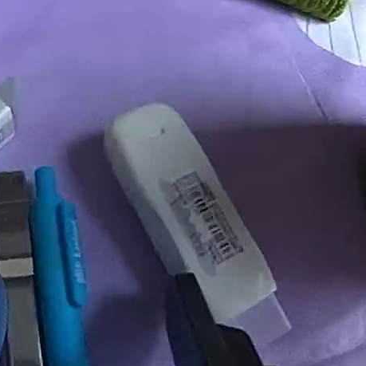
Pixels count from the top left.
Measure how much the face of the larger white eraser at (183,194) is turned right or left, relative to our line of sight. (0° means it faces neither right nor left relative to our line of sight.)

Right by 3 degrees.

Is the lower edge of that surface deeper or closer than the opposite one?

Closer.

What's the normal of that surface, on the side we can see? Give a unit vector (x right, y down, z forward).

(0.05, -0.36, -0.93)

